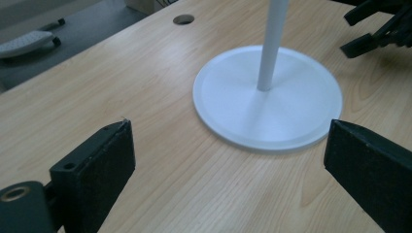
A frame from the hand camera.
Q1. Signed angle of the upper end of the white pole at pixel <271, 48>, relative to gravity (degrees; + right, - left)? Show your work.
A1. Ends: upper <280, 0>; lower <262, 91>
Axis, lower to upper (right, down, forward): [-0.06, -0.63, -0.77]
Up: [-0.08, -0.62, -0.78]
Result: 1

